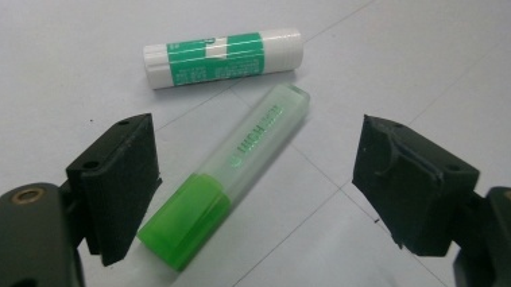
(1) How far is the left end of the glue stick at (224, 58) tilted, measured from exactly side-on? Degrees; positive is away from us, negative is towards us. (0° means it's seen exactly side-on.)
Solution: -9
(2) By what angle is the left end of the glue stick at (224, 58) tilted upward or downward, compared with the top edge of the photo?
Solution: 8 degrees down.
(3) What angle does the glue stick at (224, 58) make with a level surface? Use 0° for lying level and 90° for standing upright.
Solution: 0 degrees.
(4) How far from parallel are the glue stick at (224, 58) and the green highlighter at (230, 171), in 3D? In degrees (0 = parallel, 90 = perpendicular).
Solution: 41 degrees.
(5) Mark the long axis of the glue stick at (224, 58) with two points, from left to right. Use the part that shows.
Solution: (145, 69) and (303, 48)
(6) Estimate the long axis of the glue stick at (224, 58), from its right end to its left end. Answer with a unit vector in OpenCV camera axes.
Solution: [-0.96, 0.17, -0.20]
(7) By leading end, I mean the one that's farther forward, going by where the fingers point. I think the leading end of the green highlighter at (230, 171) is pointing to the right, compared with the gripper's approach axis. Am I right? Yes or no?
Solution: Yes.
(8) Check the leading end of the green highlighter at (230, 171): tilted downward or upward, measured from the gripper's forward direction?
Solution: Up.
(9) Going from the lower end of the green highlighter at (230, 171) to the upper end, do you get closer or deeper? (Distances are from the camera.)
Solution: Deeper.
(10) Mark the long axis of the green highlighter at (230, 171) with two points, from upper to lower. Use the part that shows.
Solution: (300, 88) and (159, 256)
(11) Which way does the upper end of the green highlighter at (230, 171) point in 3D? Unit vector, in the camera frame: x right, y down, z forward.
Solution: [0.56, -0.67, 0.48]
